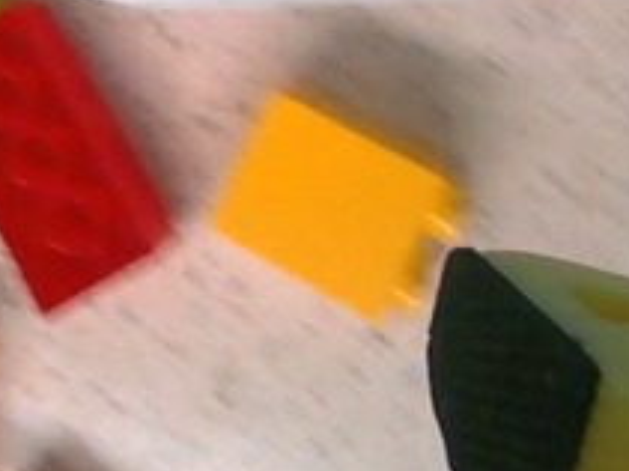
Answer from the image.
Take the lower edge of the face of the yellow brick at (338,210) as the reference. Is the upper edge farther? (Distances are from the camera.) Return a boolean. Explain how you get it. Normal (right, down, forward): (-0.15, 0.19, -0.97)
Result: False
